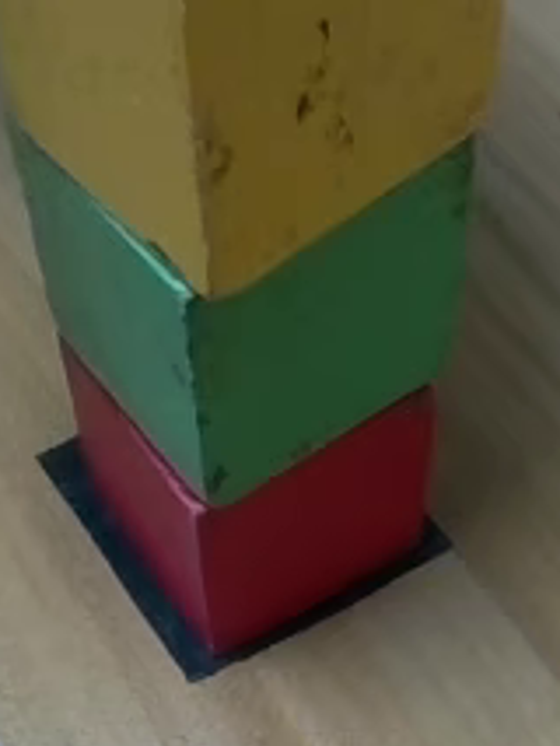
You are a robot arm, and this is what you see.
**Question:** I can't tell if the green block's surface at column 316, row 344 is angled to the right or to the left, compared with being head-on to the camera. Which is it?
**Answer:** right

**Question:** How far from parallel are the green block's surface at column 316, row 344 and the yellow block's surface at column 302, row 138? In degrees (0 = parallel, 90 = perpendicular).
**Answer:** 3°

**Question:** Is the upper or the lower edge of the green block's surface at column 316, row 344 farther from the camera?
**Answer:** lower

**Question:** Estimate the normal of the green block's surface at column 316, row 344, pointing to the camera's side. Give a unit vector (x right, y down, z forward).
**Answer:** [0.51, 0.64, -0.58]

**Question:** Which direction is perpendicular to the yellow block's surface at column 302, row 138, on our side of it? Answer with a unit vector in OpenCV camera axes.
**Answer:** [0.55, 0.61, -0.57]

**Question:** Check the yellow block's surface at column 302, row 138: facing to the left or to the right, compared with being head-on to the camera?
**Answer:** right

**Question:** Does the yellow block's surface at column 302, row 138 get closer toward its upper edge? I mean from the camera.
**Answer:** yes

